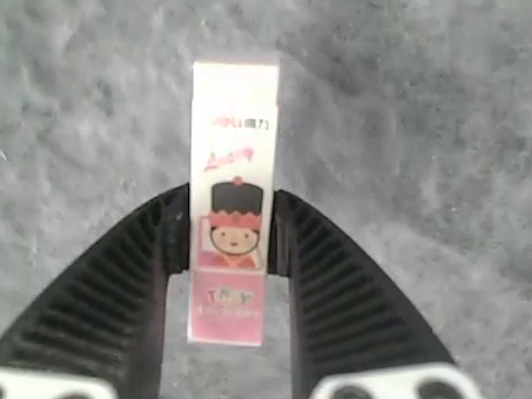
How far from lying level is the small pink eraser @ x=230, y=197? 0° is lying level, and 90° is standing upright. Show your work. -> Ends: upper x=237, y=61; lower x=221, y=344
Axis, lower to upper (right, down, forward): x=0.07, y=-0.89, z=-0.46
Up: x=0.00, y=0.41, z=-0.91
Result: 3 degrees
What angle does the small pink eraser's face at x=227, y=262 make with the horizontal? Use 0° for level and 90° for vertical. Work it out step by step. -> Normal (right, down, forward): x=-0.01, y=0.43, z=-0.90
Up: x=0.00, y=0.41, z=-0.91
Result: 1 degree
